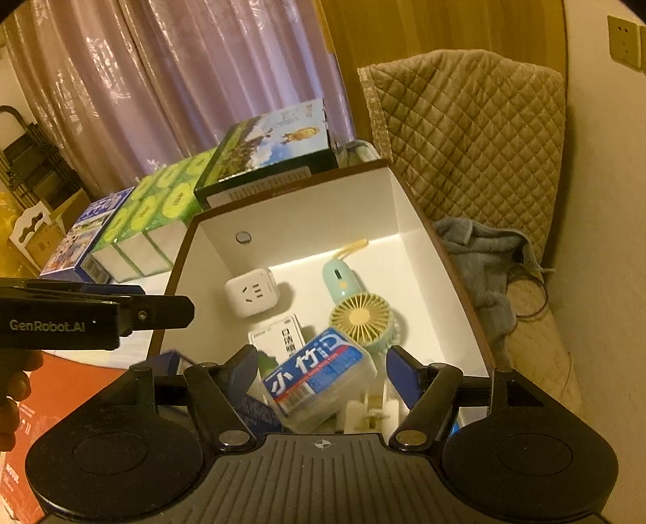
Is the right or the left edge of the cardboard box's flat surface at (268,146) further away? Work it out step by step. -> Normal (right, down, forward): [-0.26, -0.66, -0.70]
Result: Left
